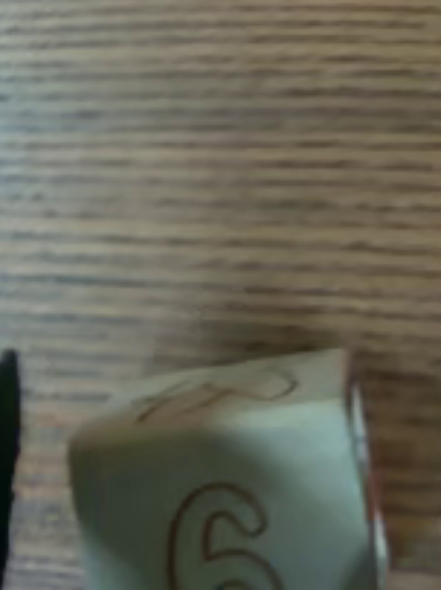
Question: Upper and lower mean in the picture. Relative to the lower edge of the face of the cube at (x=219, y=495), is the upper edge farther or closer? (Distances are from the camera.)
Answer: Closer.

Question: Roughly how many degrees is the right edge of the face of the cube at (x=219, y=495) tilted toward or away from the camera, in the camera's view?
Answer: Toward by 7 deg.

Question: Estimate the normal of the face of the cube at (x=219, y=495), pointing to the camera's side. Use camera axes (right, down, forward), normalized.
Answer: [-0.12, 0.15, -0.98]

